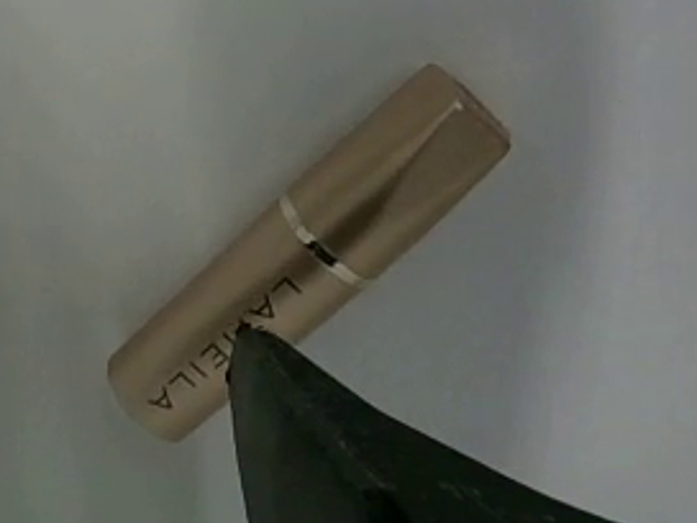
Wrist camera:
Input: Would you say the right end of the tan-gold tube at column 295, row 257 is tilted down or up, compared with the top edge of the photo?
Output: Up.
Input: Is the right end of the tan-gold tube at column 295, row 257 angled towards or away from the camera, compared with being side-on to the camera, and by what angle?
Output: Towards by 19 deg.
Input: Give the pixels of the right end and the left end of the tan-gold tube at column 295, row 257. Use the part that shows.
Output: column 480, row 103 and column 121, row 402
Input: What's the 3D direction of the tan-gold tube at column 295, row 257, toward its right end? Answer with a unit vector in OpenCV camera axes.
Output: [0.74, -0.62, -0.28]
